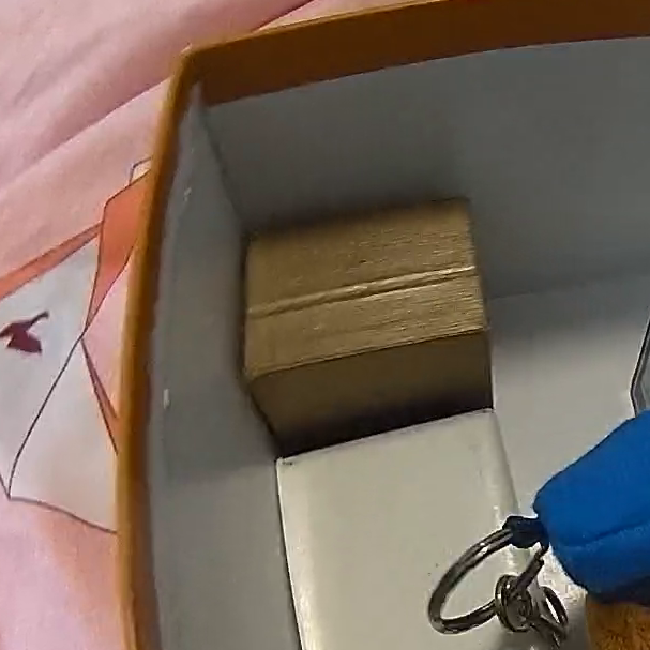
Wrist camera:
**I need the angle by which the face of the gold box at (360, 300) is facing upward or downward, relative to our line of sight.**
34 deg upward.

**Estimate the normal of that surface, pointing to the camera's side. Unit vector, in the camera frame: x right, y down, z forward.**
x=-0.18, y=-0.53, z=-0.83

